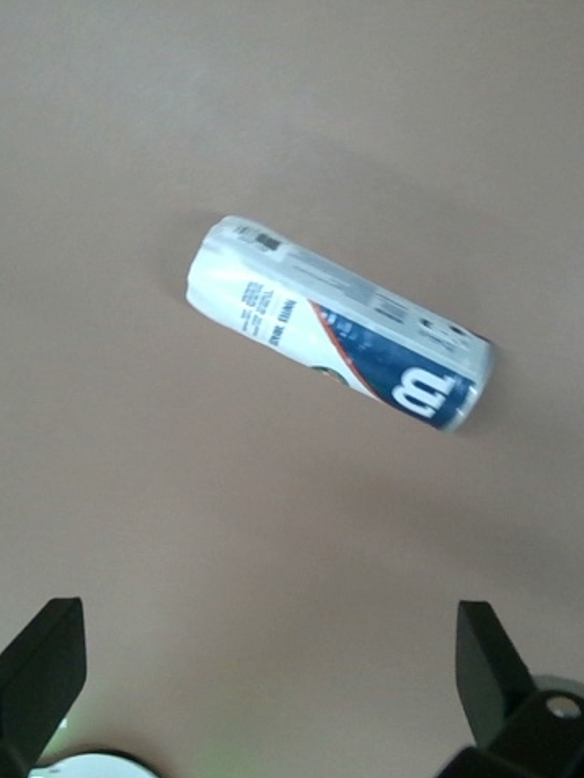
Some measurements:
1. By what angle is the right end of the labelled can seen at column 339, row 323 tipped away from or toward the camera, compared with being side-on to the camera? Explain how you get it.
Ends: right column 479, row 394; left column 197, row 253
Axis, left to right (right, down, forward): (0.89, 0.45, -0.08)
Result: 4 degrees toward
